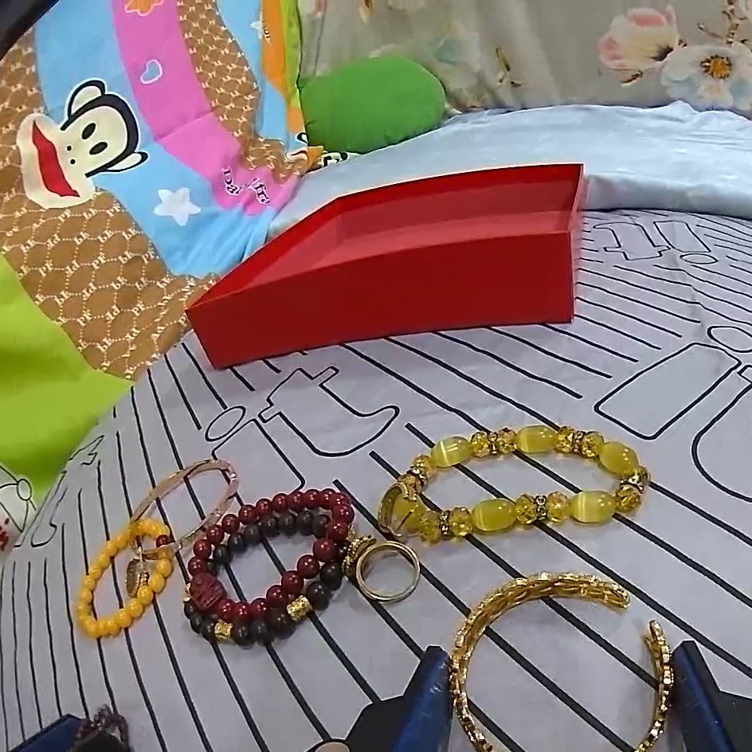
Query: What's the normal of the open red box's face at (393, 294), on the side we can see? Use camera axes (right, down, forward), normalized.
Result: [-0.31, 0.59, -0.75]
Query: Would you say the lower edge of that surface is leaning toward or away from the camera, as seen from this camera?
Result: away
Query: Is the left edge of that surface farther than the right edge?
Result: yes
